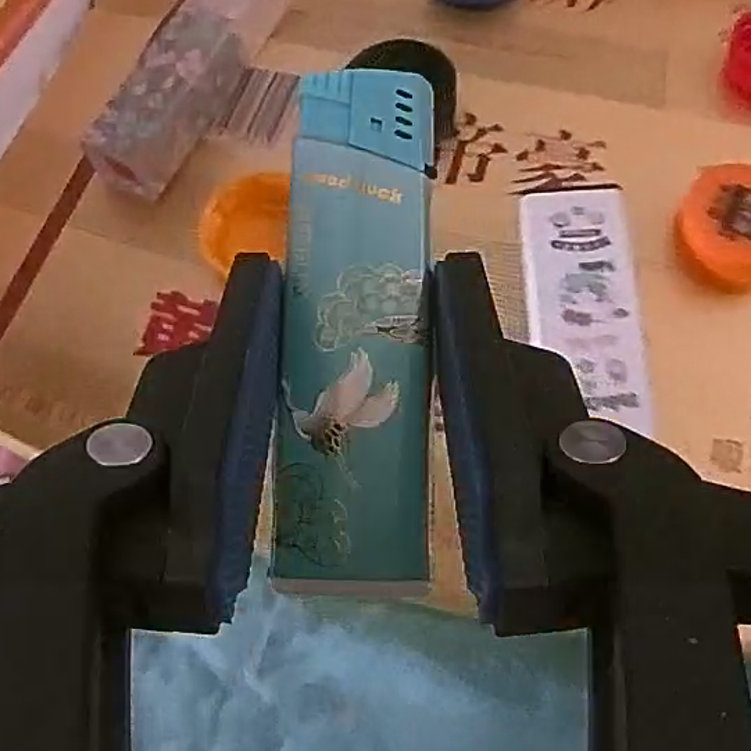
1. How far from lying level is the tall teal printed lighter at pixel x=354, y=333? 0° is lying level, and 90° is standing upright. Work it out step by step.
Ends: lower x=349, y=593; upper x=360, y=70
Axis, upper to lower (right, down, forward): (-0.01, 0.97, -0.23)
Up: (-0.08, -0.40, -0.91)
Result: 10°.
